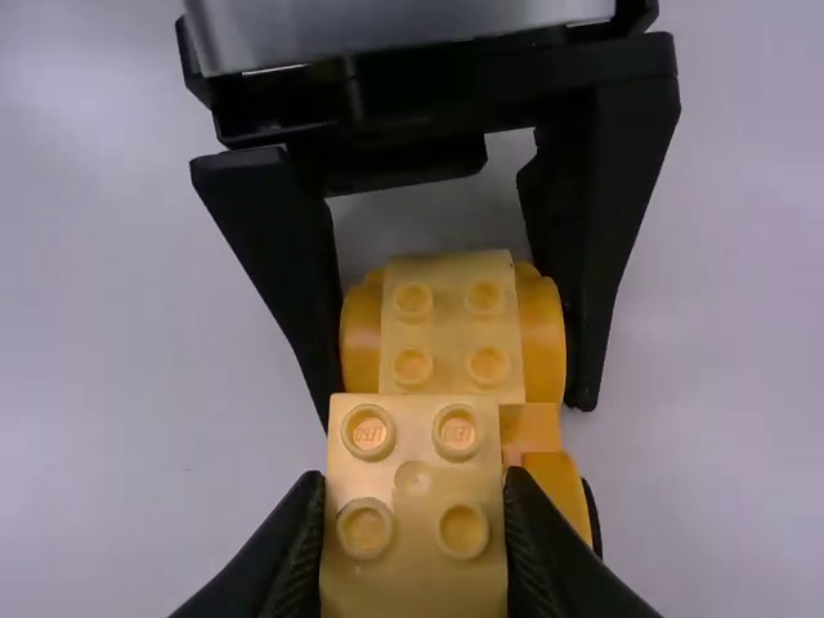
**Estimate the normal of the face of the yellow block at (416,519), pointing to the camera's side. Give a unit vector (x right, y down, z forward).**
x=-0.03, y=-0.47, z=-0.88

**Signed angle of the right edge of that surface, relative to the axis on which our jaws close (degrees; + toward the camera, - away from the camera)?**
1

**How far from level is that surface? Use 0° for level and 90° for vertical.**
2 degrees.

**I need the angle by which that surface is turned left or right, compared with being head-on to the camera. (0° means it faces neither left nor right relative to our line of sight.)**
Left by 1 degree.

